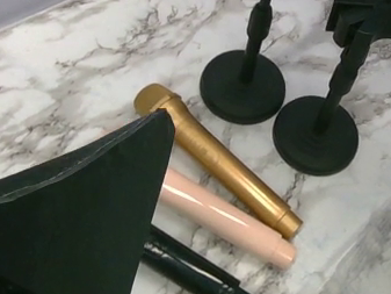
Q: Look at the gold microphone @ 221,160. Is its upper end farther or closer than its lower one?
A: Farther
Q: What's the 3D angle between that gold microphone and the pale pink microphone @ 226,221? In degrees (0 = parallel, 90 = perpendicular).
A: 15°
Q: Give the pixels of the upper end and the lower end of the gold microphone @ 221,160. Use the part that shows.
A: 148,84 and 293,236
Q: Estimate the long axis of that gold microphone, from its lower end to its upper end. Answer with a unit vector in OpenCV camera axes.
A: (-0.66, -0.71, 0.24)
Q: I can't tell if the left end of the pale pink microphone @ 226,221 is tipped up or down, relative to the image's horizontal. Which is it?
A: Up
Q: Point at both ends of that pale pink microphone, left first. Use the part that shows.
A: 159,181 and 293,260
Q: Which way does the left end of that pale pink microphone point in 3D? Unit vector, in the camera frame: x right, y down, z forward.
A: (-0.83, -0.51, 0.22)
